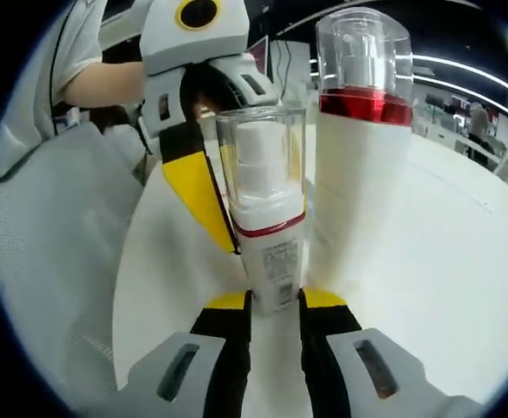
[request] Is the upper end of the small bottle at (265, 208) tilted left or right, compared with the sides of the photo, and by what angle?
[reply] 10 degrees left
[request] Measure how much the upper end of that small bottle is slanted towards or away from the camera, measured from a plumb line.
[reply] 9 degrees away from the camera
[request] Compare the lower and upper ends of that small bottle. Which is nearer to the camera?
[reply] The upper end
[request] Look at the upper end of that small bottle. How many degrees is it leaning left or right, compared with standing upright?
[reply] 4 degrees left
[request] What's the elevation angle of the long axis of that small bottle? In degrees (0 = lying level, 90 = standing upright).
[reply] 80 degrees
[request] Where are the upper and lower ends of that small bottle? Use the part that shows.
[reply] (248, 106) and (284, 310)
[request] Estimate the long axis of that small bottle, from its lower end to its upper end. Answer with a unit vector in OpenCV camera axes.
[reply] x=-0.18, y=-0.89, z=-0.41
